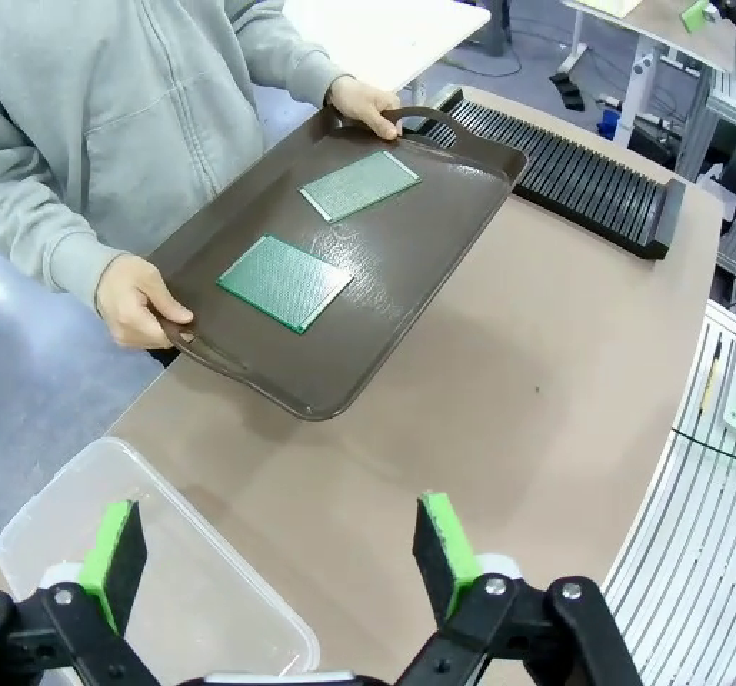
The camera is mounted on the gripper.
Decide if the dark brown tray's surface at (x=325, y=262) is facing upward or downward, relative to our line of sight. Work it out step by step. Normal (right, down, forward): (-0.12, -0.56, -0.82)
Result: Upward
